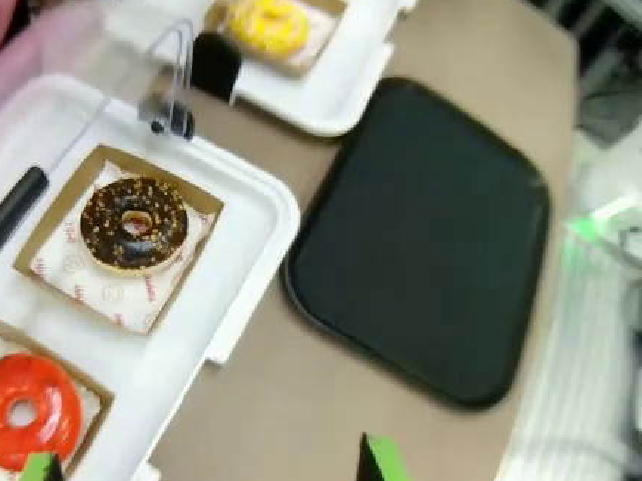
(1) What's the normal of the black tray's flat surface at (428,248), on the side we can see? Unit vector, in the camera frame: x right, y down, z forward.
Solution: [0.32, -0.41, -0.86]
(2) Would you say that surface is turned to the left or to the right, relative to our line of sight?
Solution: Right
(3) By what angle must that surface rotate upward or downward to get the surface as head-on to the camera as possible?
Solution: Turn it 27° down
